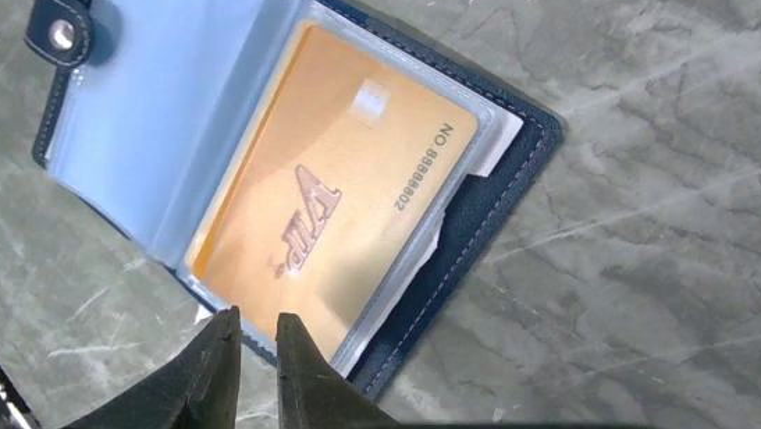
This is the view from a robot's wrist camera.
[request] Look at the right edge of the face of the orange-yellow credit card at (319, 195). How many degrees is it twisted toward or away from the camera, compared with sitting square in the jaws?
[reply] toward the camera by 28 degrees
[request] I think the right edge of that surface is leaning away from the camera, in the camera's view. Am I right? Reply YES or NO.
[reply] NO
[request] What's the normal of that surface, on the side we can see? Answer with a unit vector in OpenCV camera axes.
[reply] x=-0.33, y=0.10, z=-0.94
